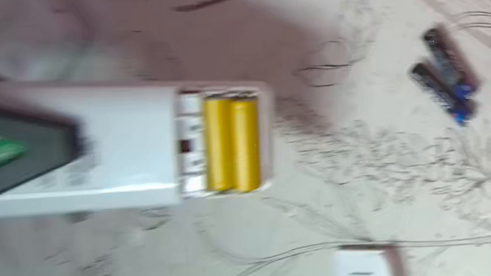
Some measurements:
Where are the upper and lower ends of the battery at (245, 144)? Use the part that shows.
(243, 97) and (248, 192)
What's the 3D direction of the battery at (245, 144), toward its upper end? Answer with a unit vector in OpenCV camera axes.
(-0.08, -0.96, -0.27)
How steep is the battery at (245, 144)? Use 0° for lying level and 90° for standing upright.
12°
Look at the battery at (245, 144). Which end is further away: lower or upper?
lower
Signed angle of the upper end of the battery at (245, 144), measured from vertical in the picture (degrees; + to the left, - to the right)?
3
